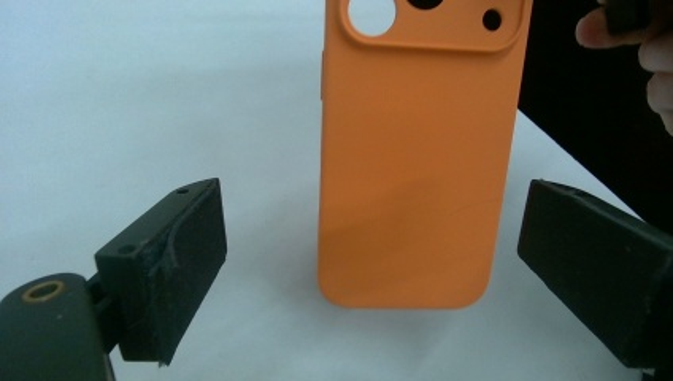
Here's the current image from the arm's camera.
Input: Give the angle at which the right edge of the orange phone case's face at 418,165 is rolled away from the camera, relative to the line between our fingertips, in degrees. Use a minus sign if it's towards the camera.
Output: 2
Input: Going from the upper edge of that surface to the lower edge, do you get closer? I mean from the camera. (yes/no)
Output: no
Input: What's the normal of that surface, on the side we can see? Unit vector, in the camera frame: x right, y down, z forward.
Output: (0.03, 0.26, -0.97)
